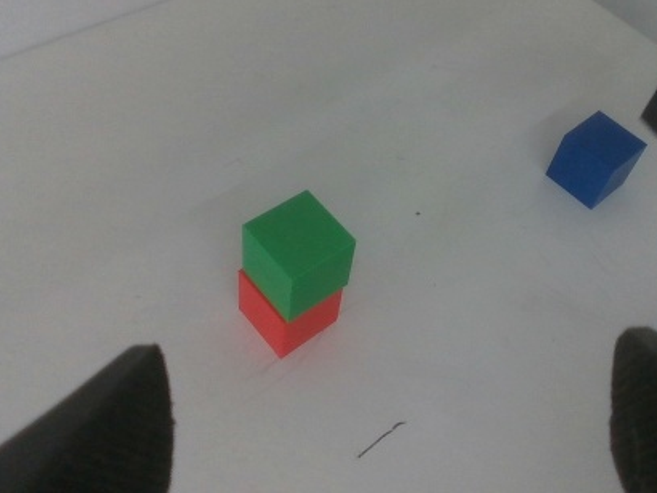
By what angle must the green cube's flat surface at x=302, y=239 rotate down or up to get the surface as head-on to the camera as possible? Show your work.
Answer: Normal (right, down, forward): x=0.10, y=-0.54, z=-0.83
Result: Turn it down by 34 degrees
